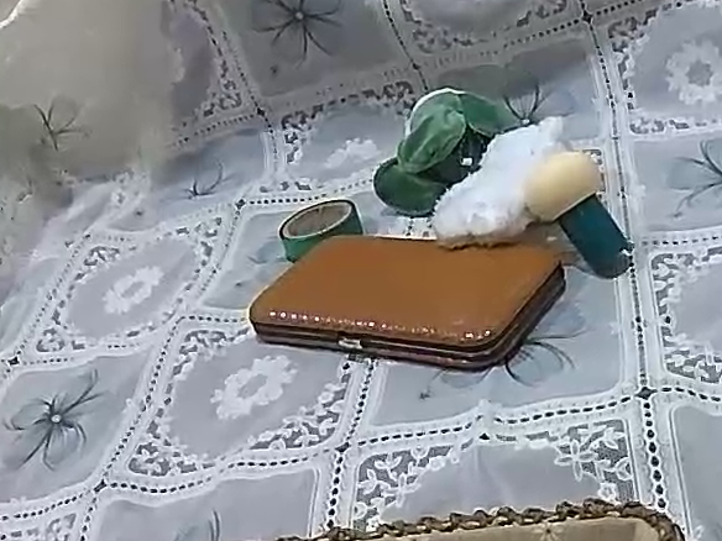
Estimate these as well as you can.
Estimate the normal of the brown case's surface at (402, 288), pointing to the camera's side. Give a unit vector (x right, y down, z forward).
(-0.35, -0.80, -0.48)
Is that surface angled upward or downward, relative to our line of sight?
Up.
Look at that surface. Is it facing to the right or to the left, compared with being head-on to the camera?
Left.
